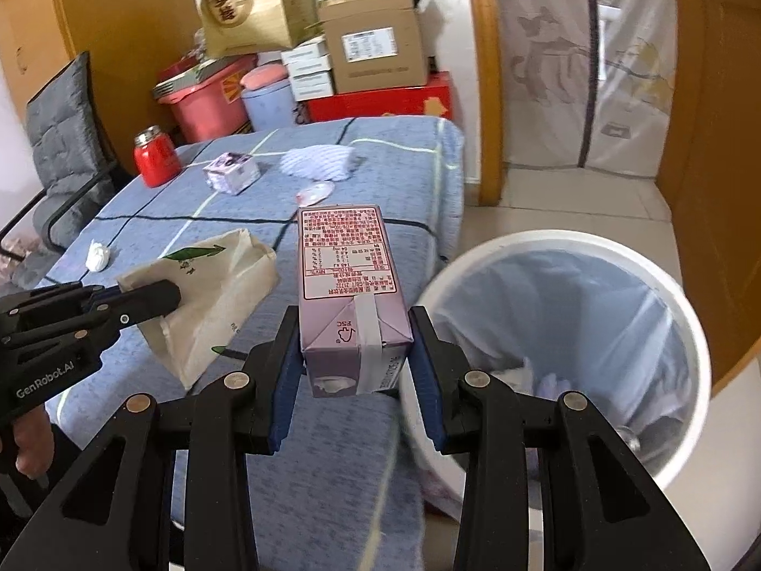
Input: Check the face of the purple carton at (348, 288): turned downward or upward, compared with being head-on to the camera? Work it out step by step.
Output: Normal (right, down, forward): (0.03, -0.58, -0.81)
Result: Up.
